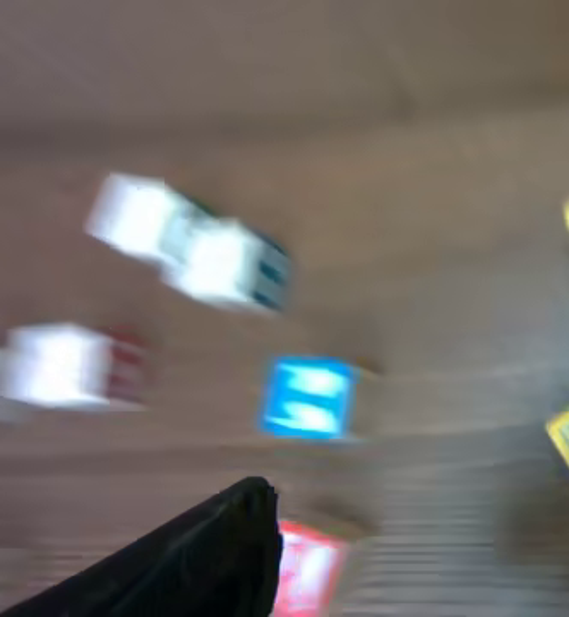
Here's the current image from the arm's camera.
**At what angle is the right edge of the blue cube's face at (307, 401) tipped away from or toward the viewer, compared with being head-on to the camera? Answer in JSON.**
{"direction": "toward", "degrees": 29}

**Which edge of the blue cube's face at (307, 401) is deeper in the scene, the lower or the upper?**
upper

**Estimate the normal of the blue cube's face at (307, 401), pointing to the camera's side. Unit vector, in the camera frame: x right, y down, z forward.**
[-0.50, -0.27, -0.82]

